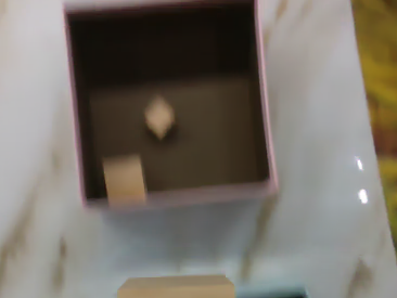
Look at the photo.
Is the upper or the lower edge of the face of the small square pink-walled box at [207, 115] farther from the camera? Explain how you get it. Normal (right, down, forward): x=0.03, y=-0.12, z=-0.99
Result: upper
